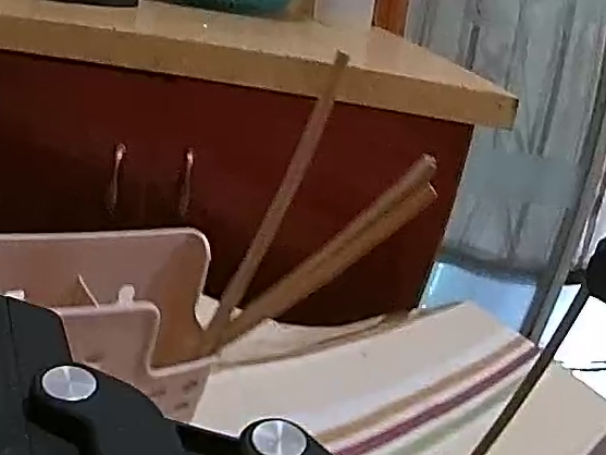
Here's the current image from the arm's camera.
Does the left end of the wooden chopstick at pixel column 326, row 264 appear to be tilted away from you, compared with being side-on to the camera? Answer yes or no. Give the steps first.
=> Ends: left column 202, row 348; right column 443, row 170
Axis, right to left (right, down, forward): (-0.78, 0.56, 0.27)
Result: Yes
